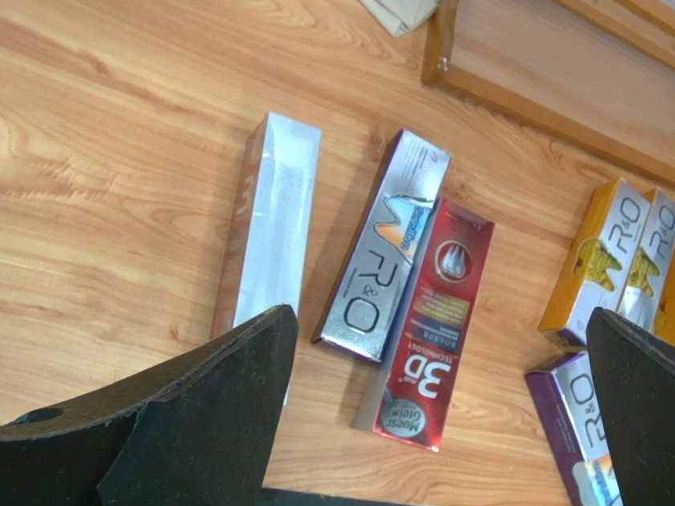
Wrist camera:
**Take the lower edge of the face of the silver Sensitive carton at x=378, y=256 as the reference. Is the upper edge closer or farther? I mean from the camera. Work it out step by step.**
Normal (right, down, forward): (0.30, -0.23, -0.93)
Result: Farther.

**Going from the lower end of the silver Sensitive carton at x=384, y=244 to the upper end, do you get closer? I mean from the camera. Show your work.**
Ends: upper x=422, y=136; lower x=347, y=352
Axis, lower to upper (right, down, forward): (0.33, -0.88, 0.33)
Result: No.

